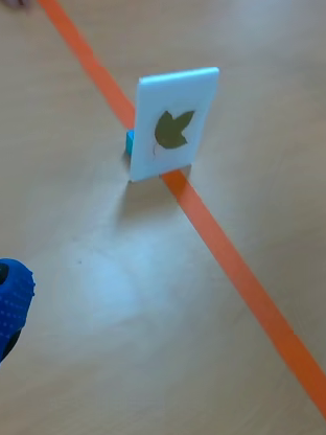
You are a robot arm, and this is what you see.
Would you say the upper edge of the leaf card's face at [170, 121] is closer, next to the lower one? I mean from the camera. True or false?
true
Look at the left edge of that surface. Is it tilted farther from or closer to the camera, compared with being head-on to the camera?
closer
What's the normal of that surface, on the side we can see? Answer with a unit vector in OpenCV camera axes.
x=0.48, y=0.70, z=-0.53
